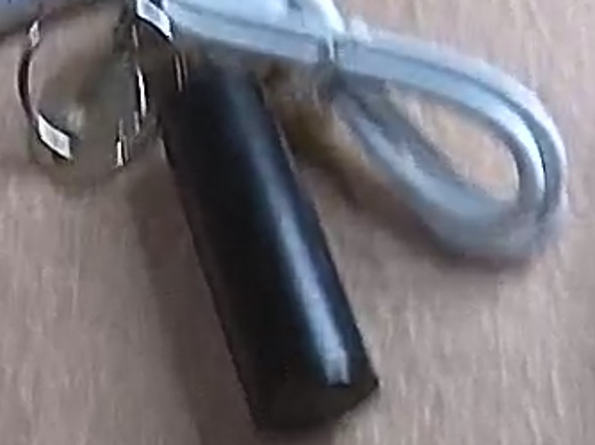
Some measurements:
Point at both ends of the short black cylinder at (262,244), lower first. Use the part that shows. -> (327,425) and (196,66)
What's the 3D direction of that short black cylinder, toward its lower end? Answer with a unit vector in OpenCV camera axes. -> x=0.30, y=0.80, z=-0.51
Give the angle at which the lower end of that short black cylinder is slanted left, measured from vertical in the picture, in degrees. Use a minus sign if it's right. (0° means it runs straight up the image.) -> -20
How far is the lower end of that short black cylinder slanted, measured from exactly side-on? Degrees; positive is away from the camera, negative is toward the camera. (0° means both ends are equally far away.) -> -31
